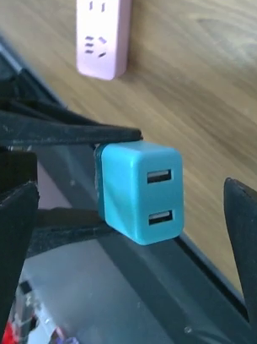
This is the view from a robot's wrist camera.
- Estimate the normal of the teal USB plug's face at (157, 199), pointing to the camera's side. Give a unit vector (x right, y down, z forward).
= x=0.36, y=0.19, z=-0.91
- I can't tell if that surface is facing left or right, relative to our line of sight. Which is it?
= Right.
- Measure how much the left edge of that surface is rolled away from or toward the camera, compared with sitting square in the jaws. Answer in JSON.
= {"direction": "toward", "degrees": 24}
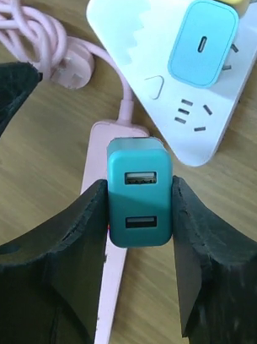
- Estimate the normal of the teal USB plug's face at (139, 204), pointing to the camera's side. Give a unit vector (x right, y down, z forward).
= x=-0.02, y=0.19, z=-0.98
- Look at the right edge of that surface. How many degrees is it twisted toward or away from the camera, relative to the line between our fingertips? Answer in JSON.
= {"direction": "away", "degrees": 3}
